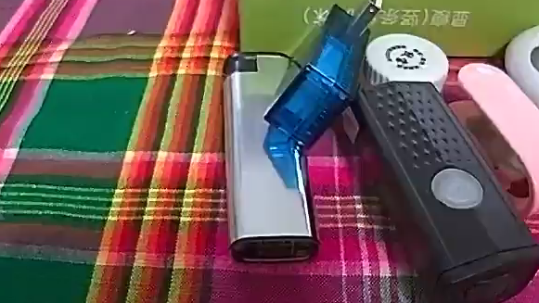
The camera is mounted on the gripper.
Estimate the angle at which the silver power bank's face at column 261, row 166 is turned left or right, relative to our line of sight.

0°

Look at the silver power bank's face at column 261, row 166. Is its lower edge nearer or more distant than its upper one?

nearer

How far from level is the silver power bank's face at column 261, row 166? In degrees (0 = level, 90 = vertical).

2°

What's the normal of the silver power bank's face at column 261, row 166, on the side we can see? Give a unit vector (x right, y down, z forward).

[0.01, -0.69, -0.72]

